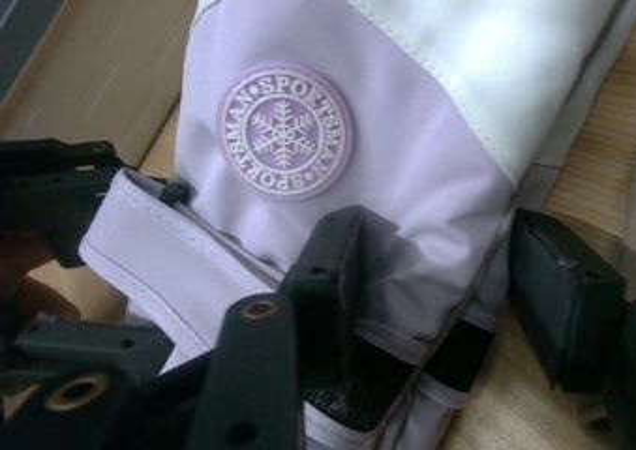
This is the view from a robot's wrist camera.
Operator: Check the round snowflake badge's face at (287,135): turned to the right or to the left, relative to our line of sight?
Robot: To the left
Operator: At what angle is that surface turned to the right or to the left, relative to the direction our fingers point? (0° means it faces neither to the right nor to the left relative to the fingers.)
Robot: To the left by 10 deg
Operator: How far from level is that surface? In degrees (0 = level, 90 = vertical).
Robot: 40 deg
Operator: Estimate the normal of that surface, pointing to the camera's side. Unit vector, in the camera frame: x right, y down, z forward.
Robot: x=-0.35, y=0.24, z=-0.91
